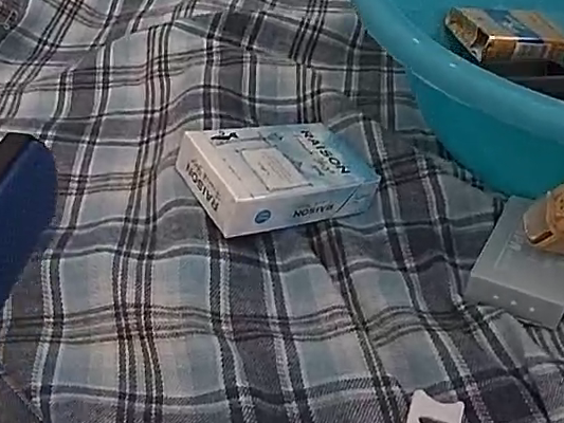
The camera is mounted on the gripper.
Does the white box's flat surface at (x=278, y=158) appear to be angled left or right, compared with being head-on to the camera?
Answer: right
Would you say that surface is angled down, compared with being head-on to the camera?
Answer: no
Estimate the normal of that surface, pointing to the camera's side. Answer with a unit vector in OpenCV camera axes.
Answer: x=0.27, y=-0.76, z=-0.59
